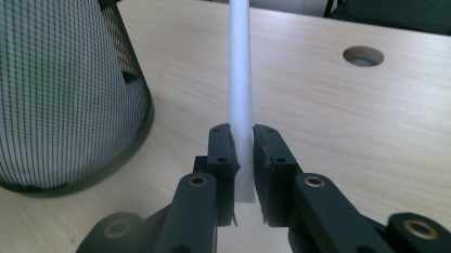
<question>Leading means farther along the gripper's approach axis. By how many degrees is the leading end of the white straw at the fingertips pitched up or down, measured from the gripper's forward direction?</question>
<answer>56 degrees up</answer>
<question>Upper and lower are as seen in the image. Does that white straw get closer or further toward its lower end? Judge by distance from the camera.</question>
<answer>closer</answer>
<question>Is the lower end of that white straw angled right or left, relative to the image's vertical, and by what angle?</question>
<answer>3 degrees right</answer>
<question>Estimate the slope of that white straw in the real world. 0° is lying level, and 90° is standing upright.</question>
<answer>23 degrees</answer>
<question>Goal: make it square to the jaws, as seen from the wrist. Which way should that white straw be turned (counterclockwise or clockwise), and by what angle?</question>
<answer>turn it 1 degree clockwise</answer>
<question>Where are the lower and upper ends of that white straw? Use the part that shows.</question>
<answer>column 246, row 201 and column 237, row 0</answer>
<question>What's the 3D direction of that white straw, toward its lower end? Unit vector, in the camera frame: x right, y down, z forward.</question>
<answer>(0.02, 0.96, -0.29)</answer>
